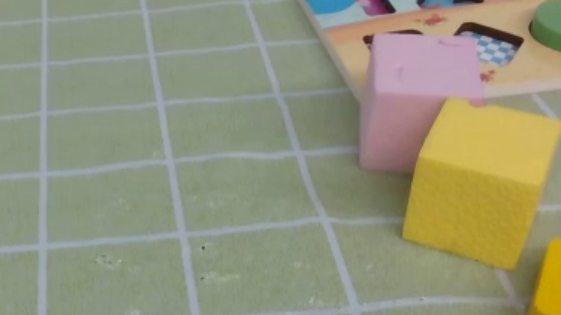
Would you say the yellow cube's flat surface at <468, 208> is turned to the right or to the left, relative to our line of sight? left
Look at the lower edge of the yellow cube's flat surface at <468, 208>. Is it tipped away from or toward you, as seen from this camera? away
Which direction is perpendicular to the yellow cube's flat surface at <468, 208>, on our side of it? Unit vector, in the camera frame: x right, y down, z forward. (-0.38, 0.52, -0.76)
